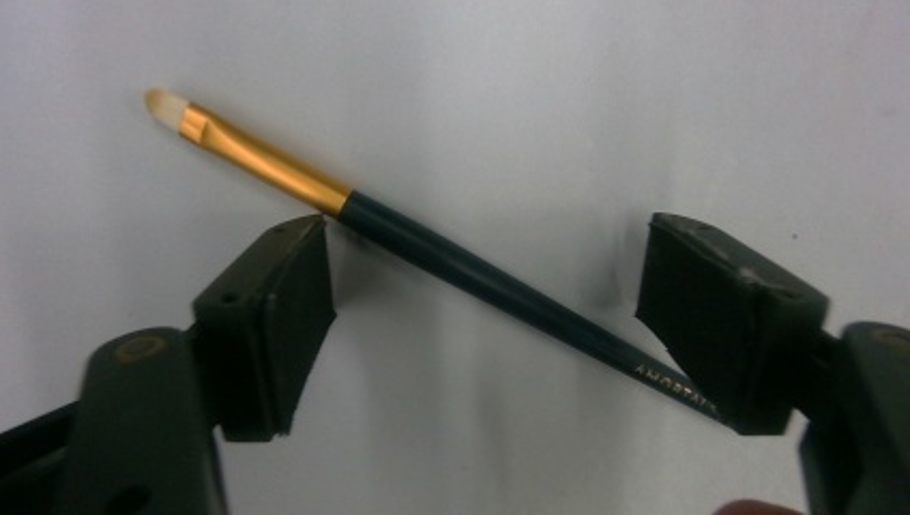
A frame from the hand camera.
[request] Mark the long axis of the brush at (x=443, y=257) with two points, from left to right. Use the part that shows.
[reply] (x=146, y=96) and (x=731, y=414)
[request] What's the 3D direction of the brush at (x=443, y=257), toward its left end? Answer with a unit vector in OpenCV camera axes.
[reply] x=-0.87, y=-0.48, z=-0.11
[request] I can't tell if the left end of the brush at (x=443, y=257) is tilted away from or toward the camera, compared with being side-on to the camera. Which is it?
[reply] Toward the camera.
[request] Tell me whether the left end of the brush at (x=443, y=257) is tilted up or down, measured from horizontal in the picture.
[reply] Up.
